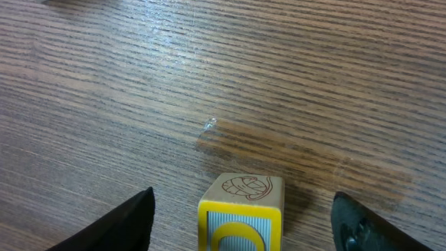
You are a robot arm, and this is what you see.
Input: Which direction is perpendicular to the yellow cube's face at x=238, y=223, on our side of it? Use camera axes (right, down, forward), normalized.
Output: (-0.25, 0.12, -0.96)
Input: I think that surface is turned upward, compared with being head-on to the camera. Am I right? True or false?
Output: false
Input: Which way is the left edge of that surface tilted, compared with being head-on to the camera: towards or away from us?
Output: away from us
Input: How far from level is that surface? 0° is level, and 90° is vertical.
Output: 2 degrees
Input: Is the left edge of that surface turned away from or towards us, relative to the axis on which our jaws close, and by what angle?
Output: 9 degrees away from us
